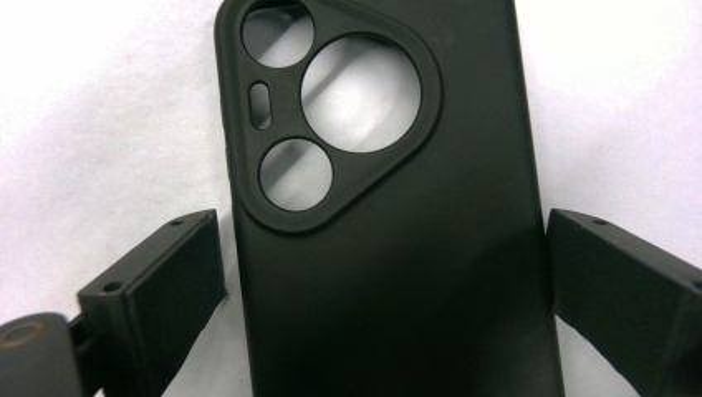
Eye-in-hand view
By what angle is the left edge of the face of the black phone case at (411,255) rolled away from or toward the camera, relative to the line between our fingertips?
1 deg away
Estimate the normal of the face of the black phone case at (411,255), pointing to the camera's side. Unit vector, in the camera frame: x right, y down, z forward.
x=-0.01, y=-0.01, z=-1.00
